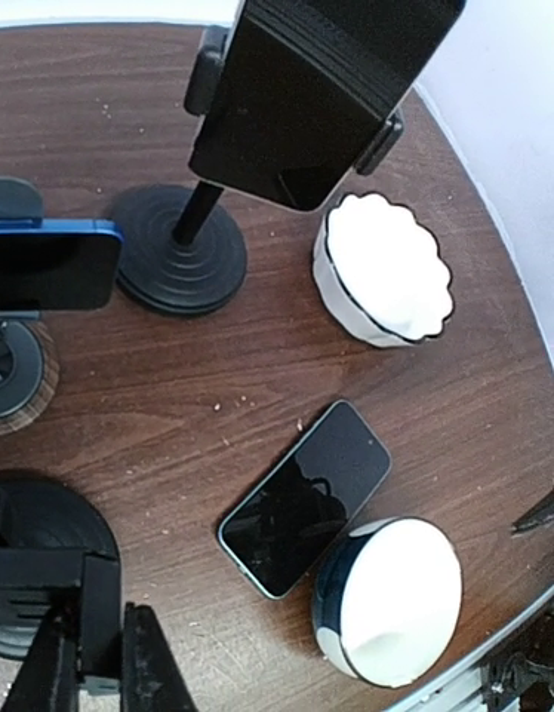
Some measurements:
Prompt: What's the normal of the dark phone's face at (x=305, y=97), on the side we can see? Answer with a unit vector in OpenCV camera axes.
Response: [-0.12, 0.90, -0.41]

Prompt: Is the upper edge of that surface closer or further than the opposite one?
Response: closer

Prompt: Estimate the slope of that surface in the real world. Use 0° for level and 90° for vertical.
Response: 90 degrees

